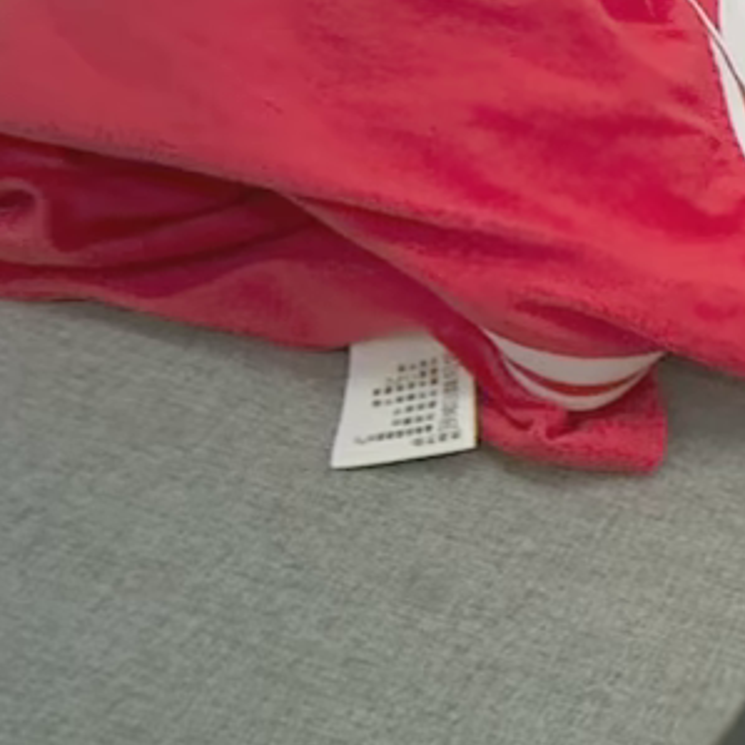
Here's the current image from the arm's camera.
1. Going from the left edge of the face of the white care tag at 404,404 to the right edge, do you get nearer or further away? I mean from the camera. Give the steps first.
Normal (right, down, forward): (-0.46, -0.56, -0.69)
Result: Nearer.
